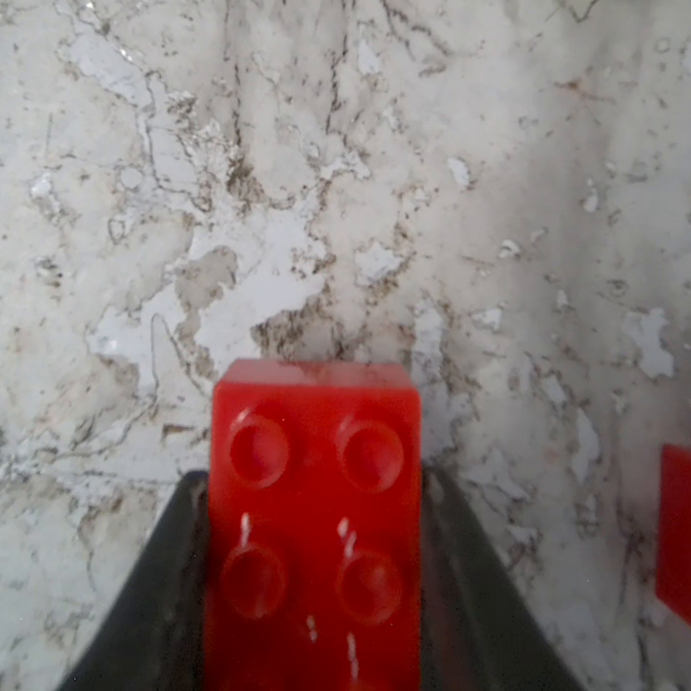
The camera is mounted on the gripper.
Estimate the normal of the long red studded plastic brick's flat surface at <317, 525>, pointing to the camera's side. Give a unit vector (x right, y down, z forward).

(0.06, 0.13, -0.99)

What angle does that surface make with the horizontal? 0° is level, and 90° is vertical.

5°

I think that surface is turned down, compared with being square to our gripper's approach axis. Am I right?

Nope

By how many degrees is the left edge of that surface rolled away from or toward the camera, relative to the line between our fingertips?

Away by 1°

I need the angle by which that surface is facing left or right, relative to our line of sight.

Right by 1°

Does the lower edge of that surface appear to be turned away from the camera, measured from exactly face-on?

Yep

